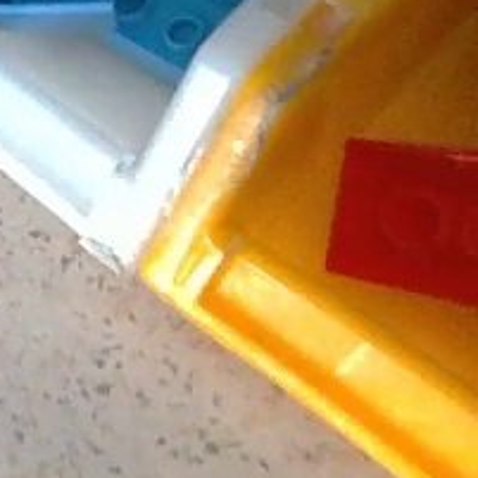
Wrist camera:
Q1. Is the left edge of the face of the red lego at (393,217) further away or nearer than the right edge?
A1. Further away

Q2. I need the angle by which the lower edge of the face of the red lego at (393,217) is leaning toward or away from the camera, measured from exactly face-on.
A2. 3° away

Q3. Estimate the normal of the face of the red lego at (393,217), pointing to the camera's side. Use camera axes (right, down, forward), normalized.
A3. [-0.53, 0.06, -0.85]

